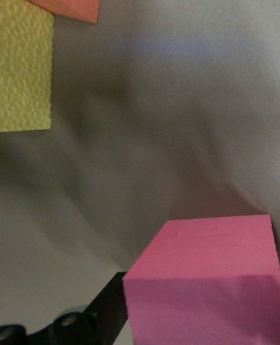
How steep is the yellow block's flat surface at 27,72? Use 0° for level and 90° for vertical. 87 deg
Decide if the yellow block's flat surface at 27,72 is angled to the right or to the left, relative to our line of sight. Right
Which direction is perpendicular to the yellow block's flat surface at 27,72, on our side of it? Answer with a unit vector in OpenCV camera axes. x=0.90, y=0.20, z=-0.39
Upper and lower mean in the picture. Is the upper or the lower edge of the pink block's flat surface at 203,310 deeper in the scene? Lower
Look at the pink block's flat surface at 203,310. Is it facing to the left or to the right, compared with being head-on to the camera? Left
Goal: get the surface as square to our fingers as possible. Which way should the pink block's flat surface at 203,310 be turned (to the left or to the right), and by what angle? Turn it right by 6 deg
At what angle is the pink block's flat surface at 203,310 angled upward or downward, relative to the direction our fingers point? Down by 4 deg
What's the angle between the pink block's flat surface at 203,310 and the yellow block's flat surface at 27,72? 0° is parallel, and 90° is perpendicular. 88 deg
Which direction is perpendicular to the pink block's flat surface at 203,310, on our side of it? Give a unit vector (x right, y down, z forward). x=-0.40, y=0.18, z=-0.90
